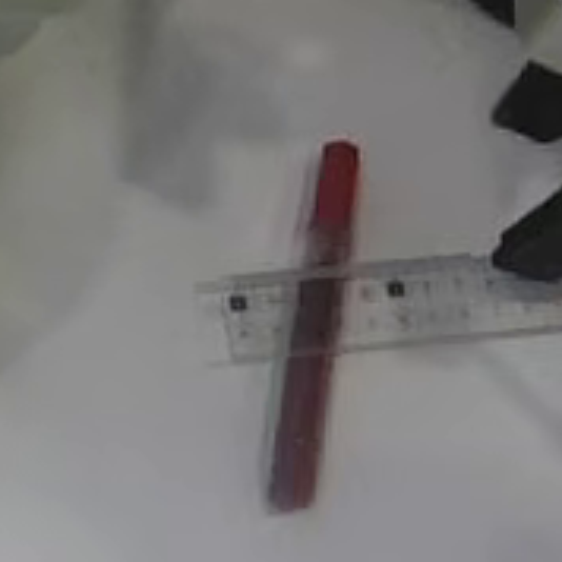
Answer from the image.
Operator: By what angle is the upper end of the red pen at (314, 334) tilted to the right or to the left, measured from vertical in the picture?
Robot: 9° right
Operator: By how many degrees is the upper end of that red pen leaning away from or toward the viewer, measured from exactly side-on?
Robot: 32° away
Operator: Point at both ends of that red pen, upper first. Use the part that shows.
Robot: (344, 143) and (287, 514)
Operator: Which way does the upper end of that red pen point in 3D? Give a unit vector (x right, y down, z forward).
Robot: (0.10, -0.83, 0.55)
